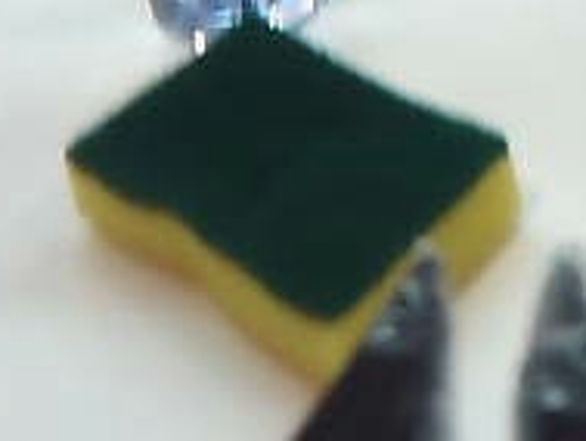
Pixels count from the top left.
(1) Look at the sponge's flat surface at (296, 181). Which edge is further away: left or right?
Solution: Left
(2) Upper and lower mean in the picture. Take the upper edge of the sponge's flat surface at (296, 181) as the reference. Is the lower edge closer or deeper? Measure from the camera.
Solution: Closer
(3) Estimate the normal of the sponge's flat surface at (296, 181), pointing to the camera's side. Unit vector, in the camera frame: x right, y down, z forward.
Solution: [-0.18, -0.67, -0.72]
